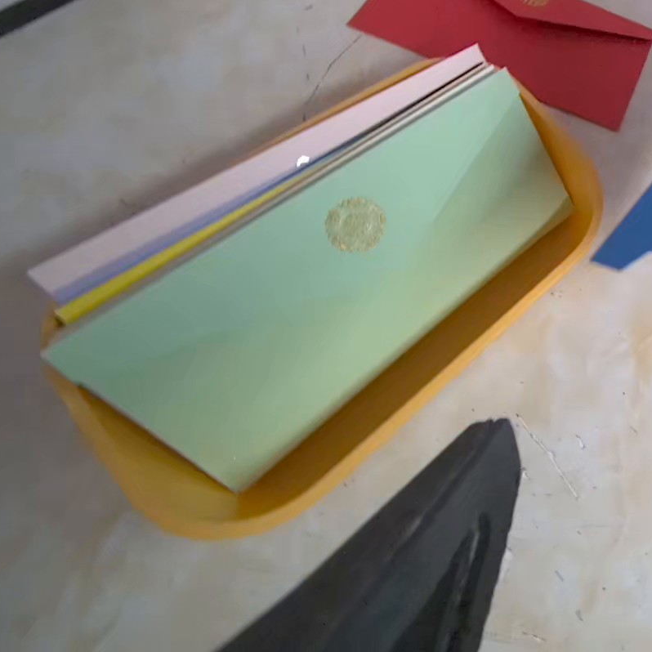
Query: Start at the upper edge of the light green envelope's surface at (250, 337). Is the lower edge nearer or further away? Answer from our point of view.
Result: Further away.
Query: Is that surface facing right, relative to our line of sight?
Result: Yes.
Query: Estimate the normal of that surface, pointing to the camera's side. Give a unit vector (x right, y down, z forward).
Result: x=0.30, y=0.37, z=-0.88
